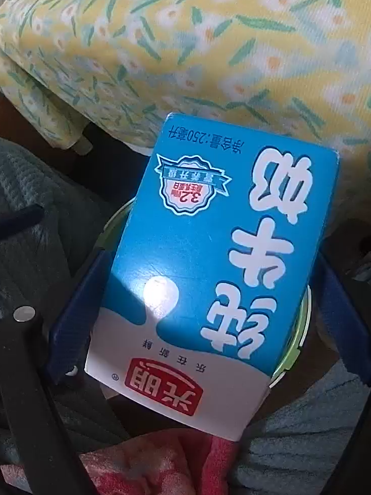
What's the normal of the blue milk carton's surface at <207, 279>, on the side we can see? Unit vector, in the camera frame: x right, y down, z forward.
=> [-0.31, -0.02, -0.95]
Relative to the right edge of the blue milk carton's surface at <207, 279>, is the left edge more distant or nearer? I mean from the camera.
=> More distant
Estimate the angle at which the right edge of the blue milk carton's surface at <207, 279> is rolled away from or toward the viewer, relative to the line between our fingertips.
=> 14° toward
